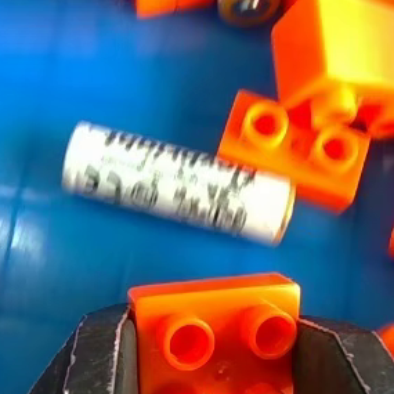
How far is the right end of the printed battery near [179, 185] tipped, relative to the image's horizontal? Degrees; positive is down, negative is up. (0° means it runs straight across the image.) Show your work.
Ends: right [290, 219]; left [65, 151]
Result: 17

